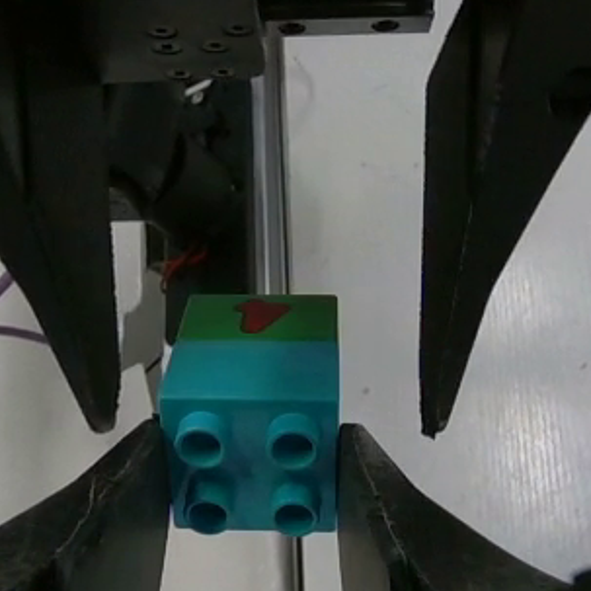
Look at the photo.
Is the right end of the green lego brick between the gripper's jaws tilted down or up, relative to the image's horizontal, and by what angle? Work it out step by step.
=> Ends: right (336, 319); left (180, 317)
Result: Down by 1 degree.
